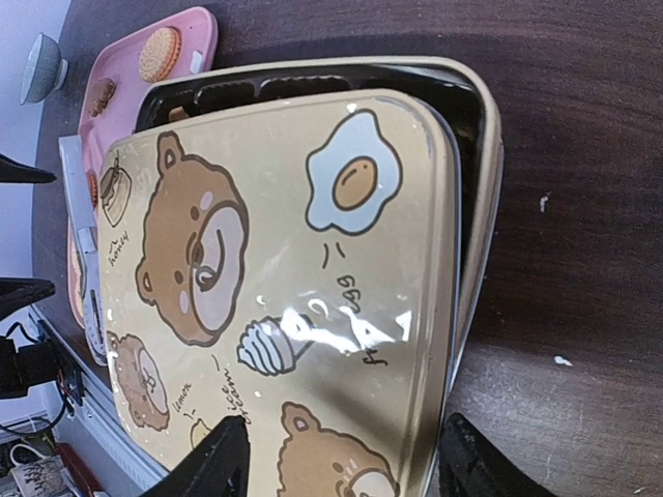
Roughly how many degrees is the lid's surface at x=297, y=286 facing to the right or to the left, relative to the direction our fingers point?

29 deg left.

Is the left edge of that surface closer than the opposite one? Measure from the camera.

Nope.

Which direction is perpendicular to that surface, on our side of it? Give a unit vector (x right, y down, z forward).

(-0.48, 0.07, -0.87)

